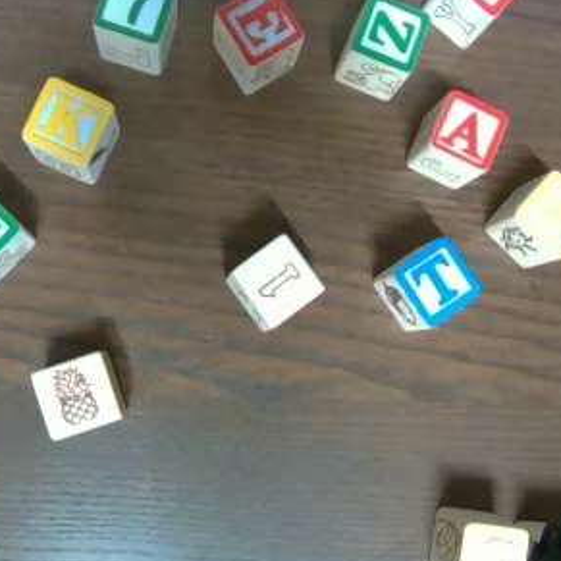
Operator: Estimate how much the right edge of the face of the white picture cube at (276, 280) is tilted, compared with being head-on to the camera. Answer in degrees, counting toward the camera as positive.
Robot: -7
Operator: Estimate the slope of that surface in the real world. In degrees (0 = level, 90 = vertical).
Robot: 2 deg
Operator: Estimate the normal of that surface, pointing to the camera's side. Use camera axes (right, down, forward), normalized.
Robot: (0.13, -0.11, -0.99)
